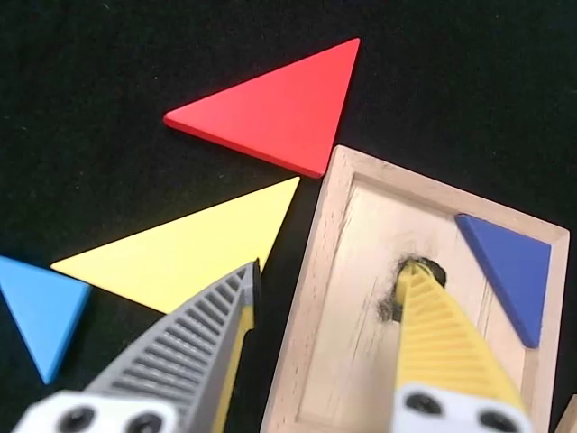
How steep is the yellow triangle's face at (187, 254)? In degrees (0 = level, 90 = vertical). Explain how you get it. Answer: Normal (right, down, forward): [0.24, -0.12, -0.96]
Up: [0.23, -0.16, -0.96]
Result: 3 degrees
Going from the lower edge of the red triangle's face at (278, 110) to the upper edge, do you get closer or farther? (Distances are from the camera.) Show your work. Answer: Normal (right, down, forward): [0.24, -0.14, -0.96]
Result: Farther
